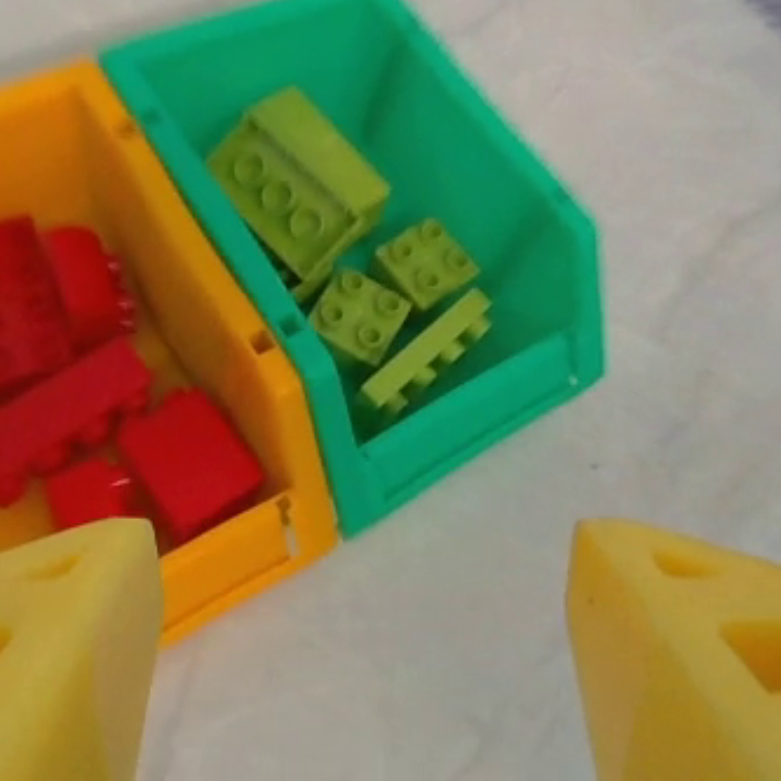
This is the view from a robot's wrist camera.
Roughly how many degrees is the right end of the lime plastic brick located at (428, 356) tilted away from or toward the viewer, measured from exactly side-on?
Away by 31°.
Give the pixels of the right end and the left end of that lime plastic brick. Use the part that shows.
(491, 301) and (364, 412)
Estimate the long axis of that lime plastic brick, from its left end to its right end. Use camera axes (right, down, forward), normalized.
(0.67, -0.58, 0.46)
